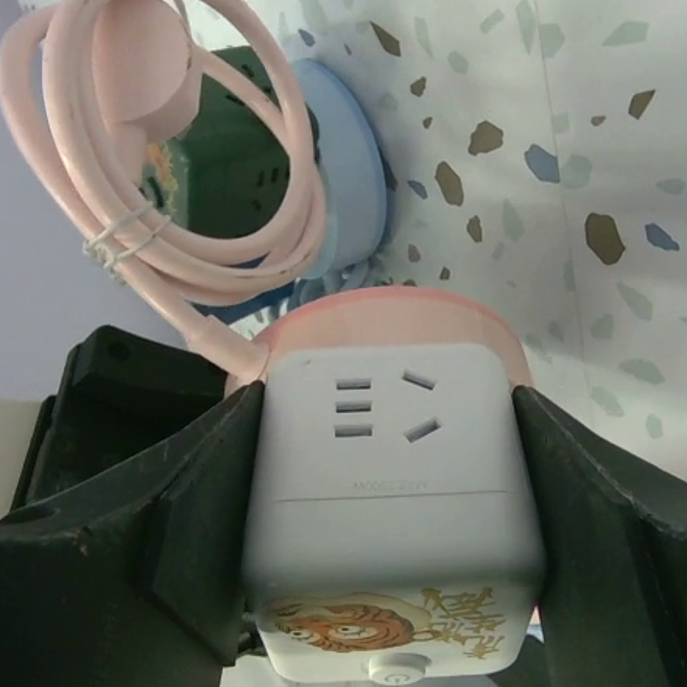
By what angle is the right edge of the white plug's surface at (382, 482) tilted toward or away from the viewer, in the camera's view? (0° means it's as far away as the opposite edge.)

Toward by 4°

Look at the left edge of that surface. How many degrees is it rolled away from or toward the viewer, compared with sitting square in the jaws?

Away by 2°

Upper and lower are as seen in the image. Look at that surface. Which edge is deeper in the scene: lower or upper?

Upper

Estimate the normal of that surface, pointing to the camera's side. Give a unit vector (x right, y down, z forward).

[-0.11, -0.64, -0.76]

